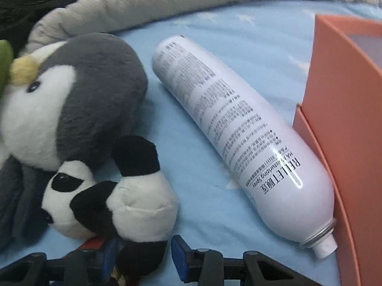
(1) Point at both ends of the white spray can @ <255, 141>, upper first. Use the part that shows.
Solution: <160, 43> and <327, 255>
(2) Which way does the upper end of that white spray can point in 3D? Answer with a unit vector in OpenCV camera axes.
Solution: x=-0.50, y=-0.72, z=0.48
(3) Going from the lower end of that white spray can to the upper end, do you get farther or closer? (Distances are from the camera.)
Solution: farther
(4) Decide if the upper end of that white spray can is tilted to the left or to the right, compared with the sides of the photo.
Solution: to the left
